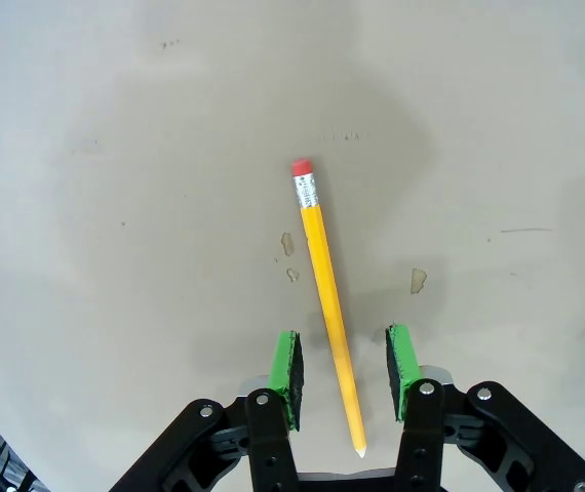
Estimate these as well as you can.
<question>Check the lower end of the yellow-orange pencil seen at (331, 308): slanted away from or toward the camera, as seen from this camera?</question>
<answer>away from the camera</answer>
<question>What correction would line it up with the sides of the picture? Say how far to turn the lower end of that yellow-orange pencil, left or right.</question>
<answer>turn it 12 deg left</answer>
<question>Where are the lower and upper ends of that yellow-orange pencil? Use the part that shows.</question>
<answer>(363, 456) and (300, 160)</answer>
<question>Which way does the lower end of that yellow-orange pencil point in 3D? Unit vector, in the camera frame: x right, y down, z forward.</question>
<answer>x=0.21, y=0.89, z=0.39</answer>
